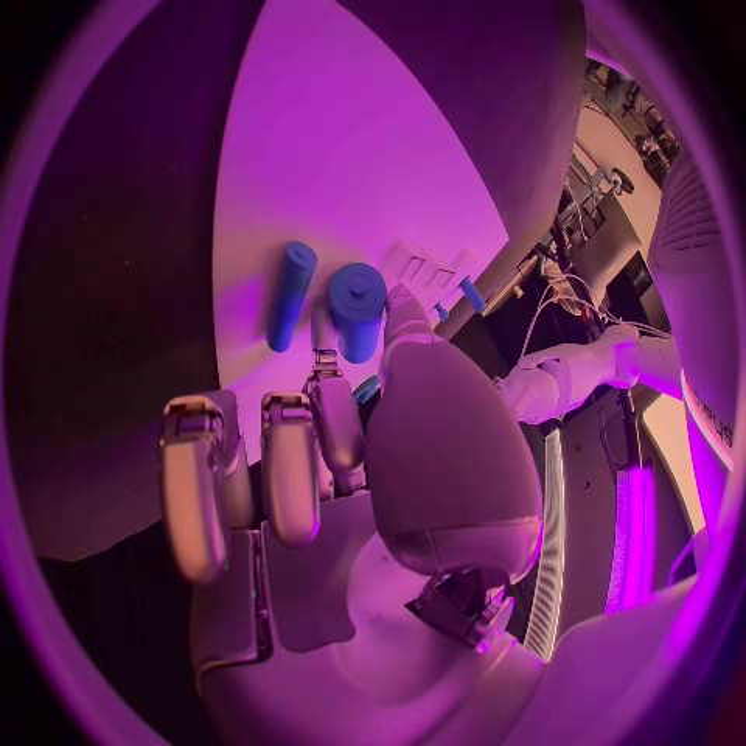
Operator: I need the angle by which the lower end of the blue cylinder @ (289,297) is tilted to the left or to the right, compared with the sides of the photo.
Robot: 17 degrees to the left
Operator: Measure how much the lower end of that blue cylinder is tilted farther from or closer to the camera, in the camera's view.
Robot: 43 degrees farther from the camera
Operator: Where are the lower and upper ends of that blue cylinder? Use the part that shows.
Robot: (274,350) and (306,245)
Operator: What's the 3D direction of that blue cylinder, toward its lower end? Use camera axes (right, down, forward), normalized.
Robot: (-0.53, 0.52, 0.67)
